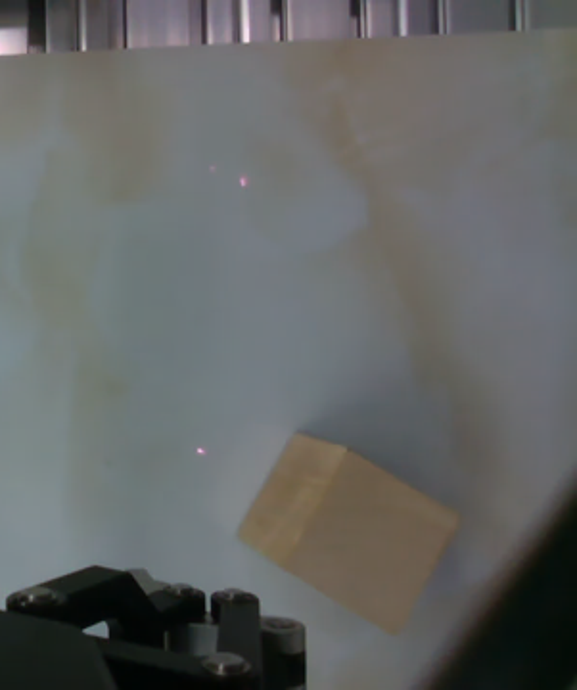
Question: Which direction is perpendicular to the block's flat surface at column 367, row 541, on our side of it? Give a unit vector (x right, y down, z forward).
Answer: [0.37, 0.01, -0.93]

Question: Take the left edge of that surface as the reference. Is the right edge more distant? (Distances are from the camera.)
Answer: Yep

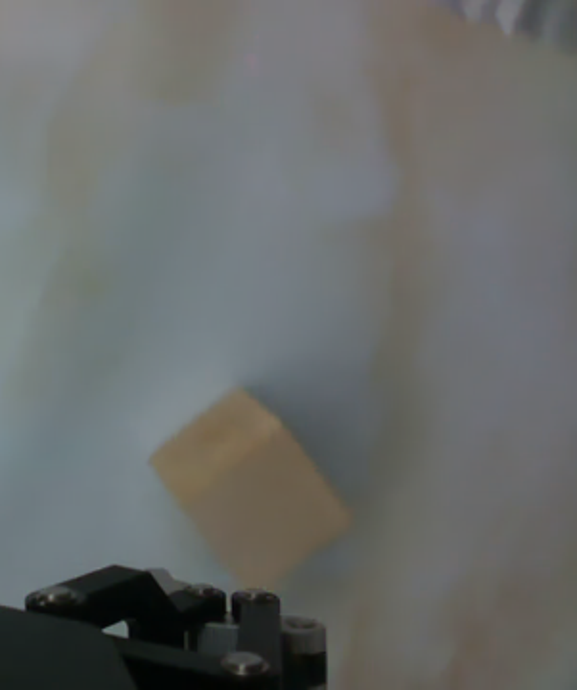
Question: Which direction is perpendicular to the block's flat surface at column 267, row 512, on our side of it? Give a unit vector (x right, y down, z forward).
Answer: [0.36, 0.19, -0.91]

